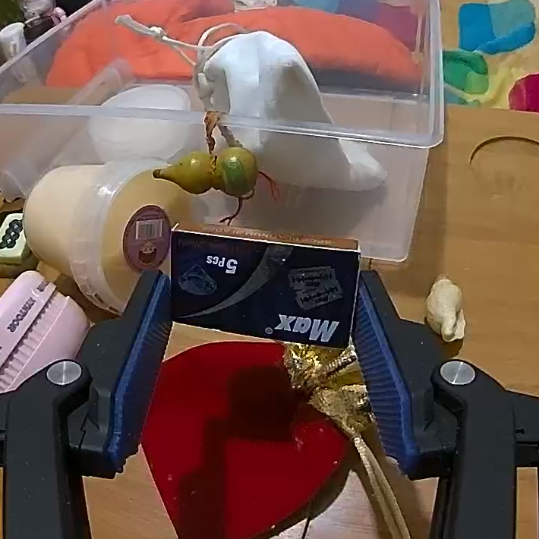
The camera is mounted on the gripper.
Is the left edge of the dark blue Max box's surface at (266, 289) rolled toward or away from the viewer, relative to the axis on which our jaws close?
away
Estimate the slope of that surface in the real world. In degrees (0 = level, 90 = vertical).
53 deg
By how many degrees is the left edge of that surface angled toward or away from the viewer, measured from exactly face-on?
9 deg away
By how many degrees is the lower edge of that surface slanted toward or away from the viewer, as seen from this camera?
17 deg away
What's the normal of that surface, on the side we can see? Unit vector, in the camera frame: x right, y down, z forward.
[-0.14, 0.25, -0.96]
